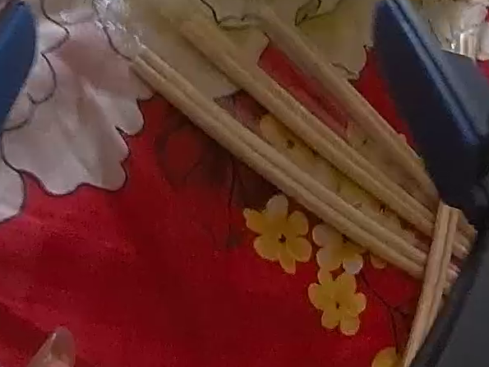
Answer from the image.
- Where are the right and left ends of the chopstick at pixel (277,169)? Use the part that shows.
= (427,268) and (134,54)
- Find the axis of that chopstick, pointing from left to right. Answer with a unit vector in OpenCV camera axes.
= (0.74, 0.58, 0.34)
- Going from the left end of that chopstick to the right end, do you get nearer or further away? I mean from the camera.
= further away
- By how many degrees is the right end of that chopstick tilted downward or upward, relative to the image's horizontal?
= 36° down
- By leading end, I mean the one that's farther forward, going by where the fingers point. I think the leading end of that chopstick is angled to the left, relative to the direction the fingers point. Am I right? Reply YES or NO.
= YES
